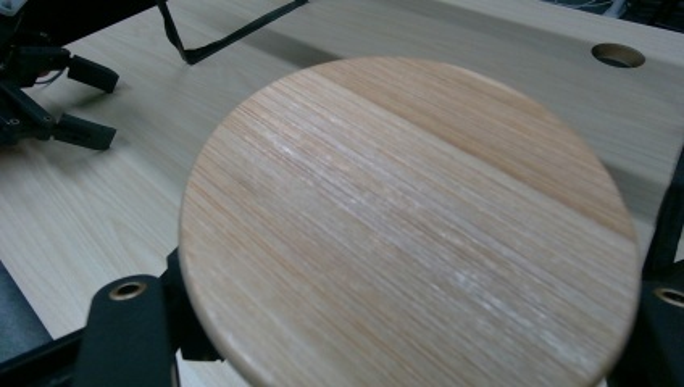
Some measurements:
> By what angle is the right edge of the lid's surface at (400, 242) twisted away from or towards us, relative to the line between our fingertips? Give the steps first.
Normal (right, down, forward): [-0.01, -0.55, -0.83]
Line between the fingertips: [1.00, 0.01, 0.01]
Result: 1 degree towards us
